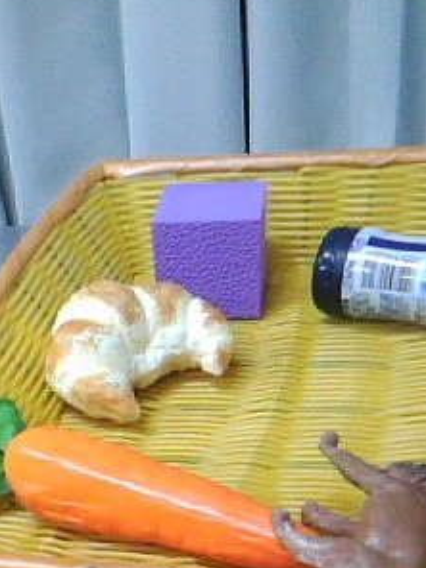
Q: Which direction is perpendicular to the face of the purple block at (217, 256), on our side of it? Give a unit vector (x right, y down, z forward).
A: [-0.03, 0.44, -0.90]
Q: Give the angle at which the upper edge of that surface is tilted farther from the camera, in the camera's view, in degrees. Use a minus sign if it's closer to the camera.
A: -25
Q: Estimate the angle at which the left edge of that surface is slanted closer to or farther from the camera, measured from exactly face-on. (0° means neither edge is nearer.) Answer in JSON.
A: {"direction": "farther", "degrees": 2}
